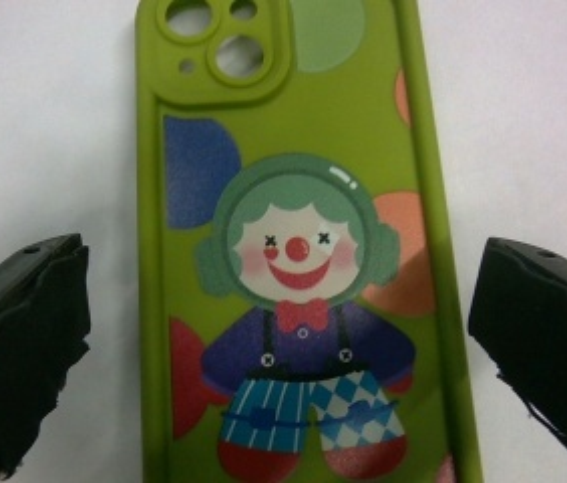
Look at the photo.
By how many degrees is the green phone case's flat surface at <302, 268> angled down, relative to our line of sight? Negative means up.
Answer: -6
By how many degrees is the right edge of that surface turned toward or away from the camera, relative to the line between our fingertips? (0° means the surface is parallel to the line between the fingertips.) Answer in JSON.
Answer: {"direction": "toward", "degrees": 1}
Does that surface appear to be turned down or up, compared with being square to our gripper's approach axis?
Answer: Up
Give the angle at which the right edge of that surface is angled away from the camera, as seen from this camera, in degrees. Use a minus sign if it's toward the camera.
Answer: 7
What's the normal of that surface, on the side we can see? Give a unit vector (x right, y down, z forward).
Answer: (0.07, -0.16, -0.98)
